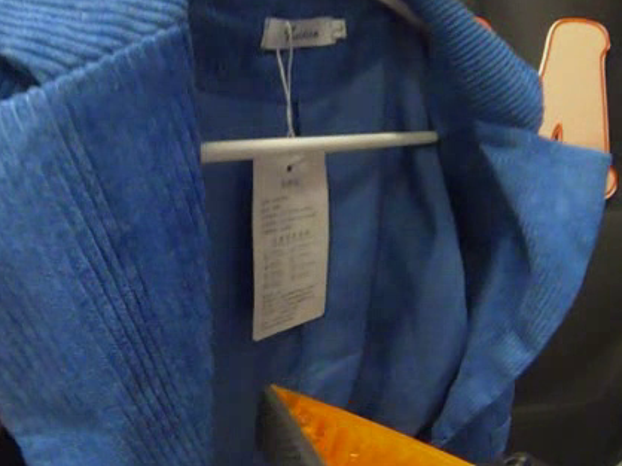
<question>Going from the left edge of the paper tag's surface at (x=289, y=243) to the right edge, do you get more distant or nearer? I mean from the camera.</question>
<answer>more distant</answer>
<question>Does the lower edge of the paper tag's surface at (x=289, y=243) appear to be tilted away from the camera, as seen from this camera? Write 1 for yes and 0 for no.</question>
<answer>1</answer>
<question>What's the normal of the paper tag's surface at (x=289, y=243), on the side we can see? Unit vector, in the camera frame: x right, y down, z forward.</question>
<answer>[0.74, 0.15, -0.66]</answer>
